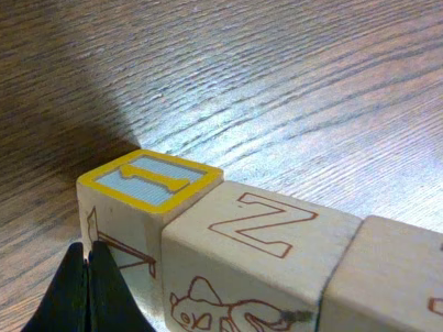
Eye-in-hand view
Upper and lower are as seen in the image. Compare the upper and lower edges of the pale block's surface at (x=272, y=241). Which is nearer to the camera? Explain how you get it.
Normal (right, down, forward): (0.05, -0.88, -0.47)
Result: Lower.
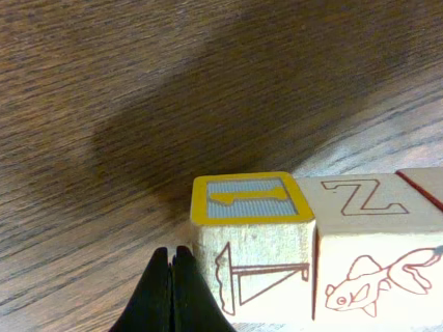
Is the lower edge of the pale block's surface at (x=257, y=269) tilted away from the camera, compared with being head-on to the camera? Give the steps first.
Normal (right, down, forward): (0.02, 0.35, -0.94)
Result: Yes.
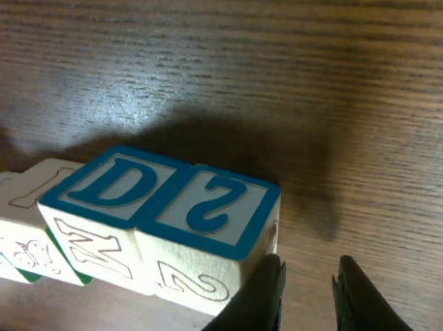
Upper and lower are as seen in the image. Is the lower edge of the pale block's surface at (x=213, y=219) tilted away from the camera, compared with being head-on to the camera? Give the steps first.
Normal (right, down, forward): (-0.09, -0.77, -0.63)
Result: No.
